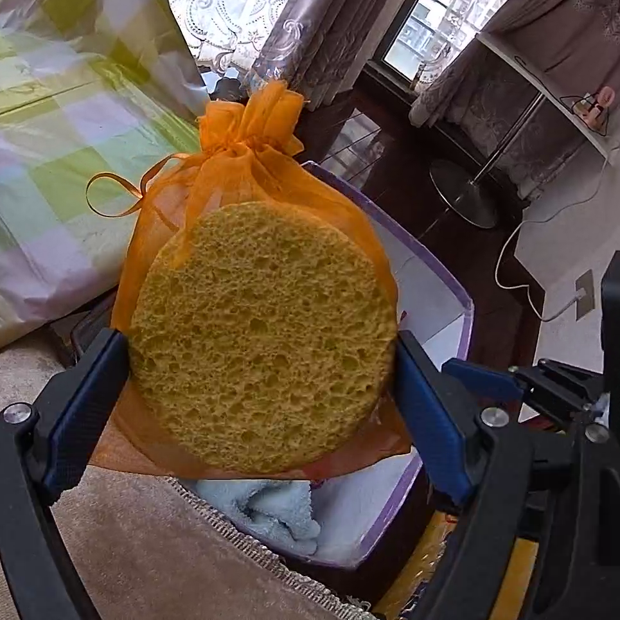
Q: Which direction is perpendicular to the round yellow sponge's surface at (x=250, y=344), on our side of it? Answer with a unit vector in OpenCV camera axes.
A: x=0.09, y=0.11, z=-0.99
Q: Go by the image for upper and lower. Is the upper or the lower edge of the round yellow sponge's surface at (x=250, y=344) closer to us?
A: The upper edge
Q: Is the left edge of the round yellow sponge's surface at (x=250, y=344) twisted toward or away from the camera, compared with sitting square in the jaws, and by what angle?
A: 4 deg away from the camera
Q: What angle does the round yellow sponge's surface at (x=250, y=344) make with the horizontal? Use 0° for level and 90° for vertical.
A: 40 deg
